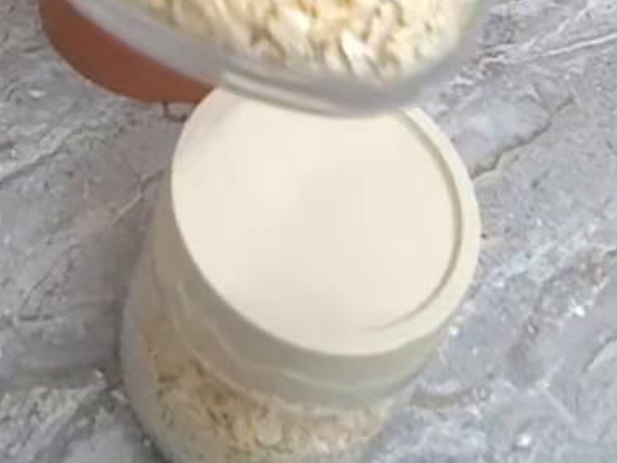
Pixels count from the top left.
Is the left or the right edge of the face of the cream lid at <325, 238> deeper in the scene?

Right.

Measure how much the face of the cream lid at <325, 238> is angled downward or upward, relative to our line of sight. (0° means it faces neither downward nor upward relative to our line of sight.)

Up by 34°.

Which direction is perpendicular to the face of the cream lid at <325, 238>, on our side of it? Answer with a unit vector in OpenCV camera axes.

x=0.30, y=-0.53, z=-0.79

